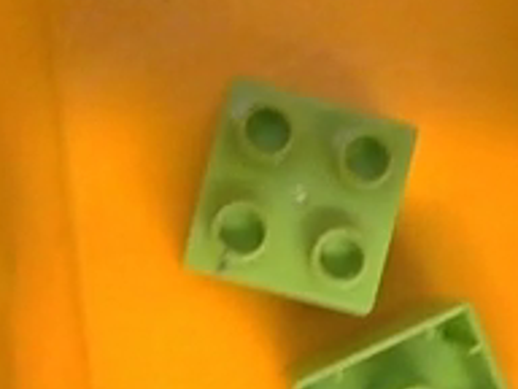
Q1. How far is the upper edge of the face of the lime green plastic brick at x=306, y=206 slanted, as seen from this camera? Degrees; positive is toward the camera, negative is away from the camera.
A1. -3

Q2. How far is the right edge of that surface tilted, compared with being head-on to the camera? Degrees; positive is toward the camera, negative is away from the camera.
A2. -5

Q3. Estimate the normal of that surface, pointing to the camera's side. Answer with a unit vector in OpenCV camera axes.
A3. (0.05, -0.07, -1.00)

